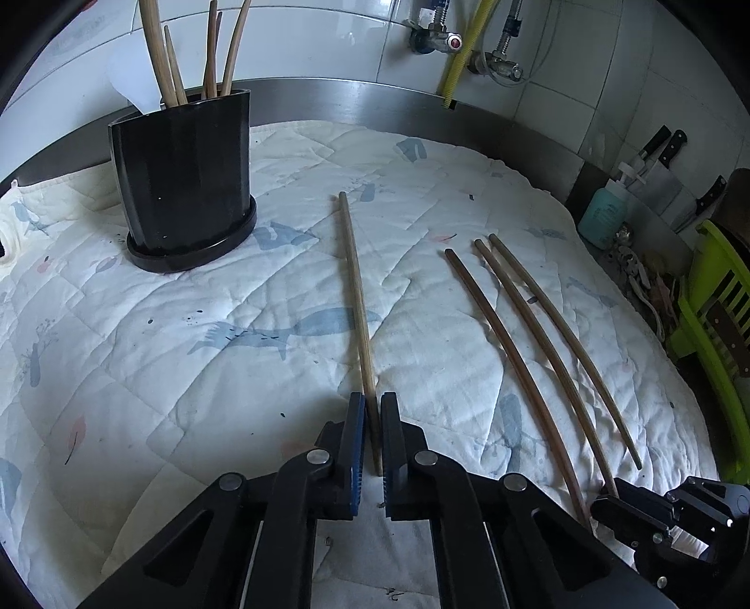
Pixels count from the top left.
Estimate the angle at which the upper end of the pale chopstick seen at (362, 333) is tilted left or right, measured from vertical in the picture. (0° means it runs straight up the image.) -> 8 degrees left.
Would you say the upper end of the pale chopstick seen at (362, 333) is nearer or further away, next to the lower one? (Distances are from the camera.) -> Further away.
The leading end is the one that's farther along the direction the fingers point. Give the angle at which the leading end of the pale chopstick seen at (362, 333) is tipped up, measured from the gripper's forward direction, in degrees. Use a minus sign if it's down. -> 36
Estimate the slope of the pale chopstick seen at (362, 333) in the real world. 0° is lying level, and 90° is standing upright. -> 0 degrees.
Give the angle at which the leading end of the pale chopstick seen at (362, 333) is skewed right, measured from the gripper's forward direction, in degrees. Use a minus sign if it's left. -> -9
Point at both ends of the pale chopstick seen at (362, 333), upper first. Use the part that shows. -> (344, 191) and (382, 476)
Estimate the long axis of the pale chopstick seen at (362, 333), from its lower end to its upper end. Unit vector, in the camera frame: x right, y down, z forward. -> (-0.13, -0.73, 0.67)
